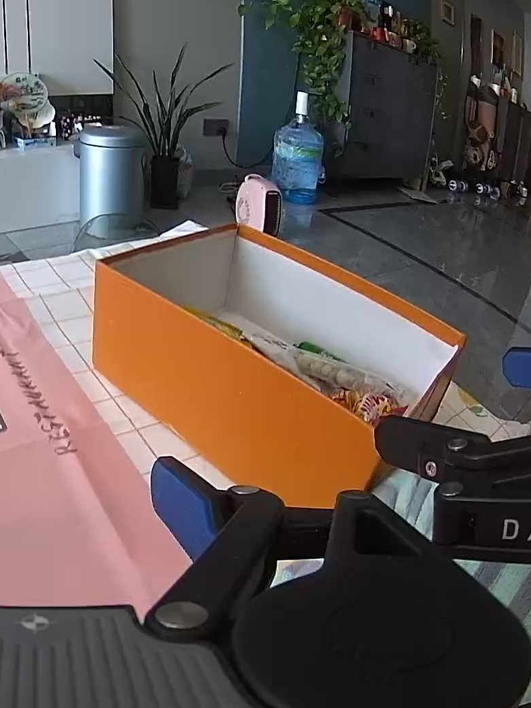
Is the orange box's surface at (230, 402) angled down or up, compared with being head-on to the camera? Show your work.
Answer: Normal (right, down, forward): [-0.57, 0.32, -0.76]
Result: down
